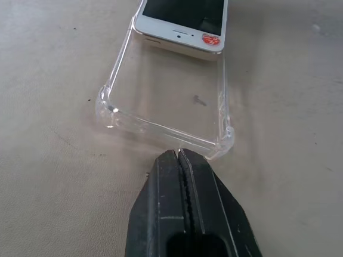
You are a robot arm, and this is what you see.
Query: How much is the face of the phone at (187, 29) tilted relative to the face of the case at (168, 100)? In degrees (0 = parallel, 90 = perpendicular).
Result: 8 degrees
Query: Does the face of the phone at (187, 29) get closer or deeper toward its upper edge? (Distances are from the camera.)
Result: deeper
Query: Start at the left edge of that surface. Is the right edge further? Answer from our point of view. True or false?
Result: true
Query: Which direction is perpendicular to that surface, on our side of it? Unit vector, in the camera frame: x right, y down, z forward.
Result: (0.16, -0.47, -0.87)
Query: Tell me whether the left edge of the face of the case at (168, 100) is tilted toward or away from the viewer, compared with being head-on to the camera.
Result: toward
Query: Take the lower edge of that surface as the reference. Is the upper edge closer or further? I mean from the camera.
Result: further
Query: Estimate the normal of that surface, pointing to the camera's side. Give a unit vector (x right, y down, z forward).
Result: (0.20, -0.58, -0.79)
